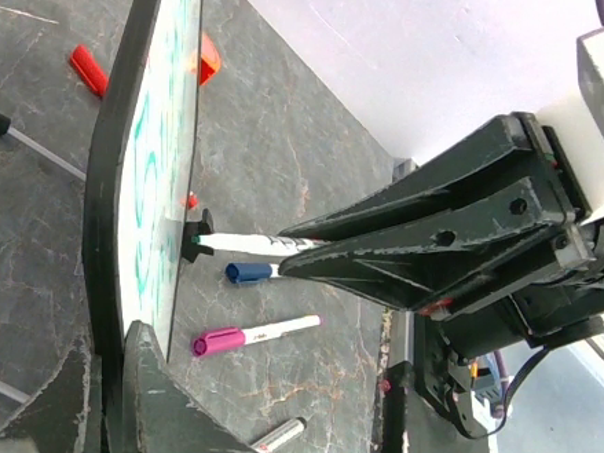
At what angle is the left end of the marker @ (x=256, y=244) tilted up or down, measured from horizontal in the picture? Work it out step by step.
Ends: left (x=194, y=240); right (x=320, y=249)
Result: up by 4 deg
